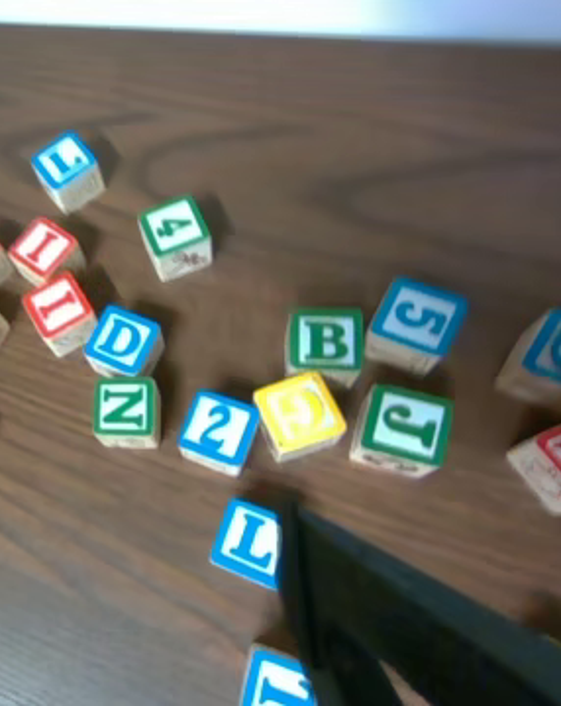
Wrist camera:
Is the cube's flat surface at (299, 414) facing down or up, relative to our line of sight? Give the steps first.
Normal (right, down, forward): (0.03, -0.30, -0.95)
Result: up

